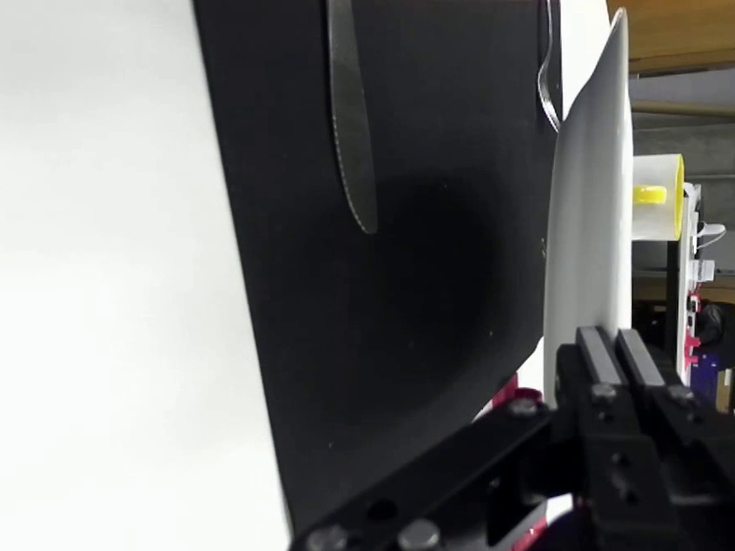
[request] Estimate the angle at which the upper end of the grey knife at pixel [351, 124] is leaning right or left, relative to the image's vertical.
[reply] left by 7°
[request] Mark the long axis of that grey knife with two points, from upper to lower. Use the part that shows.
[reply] [336, 0] and [365, 234]
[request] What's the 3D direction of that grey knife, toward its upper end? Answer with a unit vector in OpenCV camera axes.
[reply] [-0.11, -0.97, -0.23]
